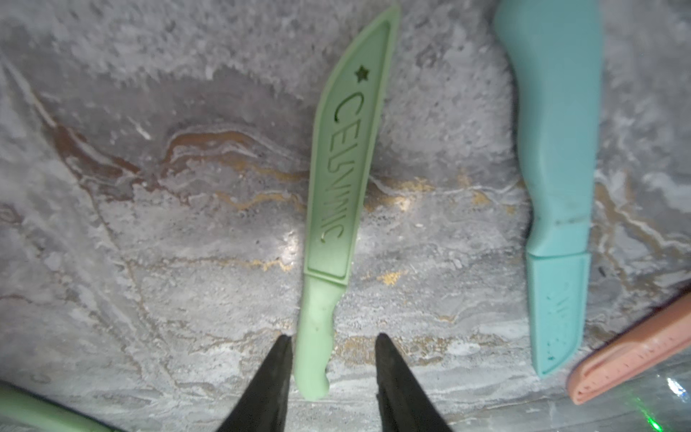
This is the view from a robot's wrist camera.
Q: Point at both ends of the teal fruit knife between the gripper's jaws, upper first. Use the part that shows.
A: (367, 0) and (306, 399)
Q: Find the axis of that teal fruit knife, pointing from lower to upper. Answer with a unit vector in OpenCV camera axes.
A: (0.16, -0.85, -0.50)
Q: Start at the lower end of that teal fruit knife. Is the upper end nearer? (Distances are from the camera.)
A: Yes
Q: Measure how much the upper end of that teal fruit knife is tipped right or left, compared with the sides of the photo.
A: Right by 9°
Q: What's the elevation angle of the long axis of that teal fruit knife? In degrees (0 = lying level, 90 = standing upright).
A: 0°
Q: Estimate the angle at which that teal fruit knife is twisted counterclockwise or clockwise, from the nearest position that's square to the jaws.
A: Clockwise by 8°
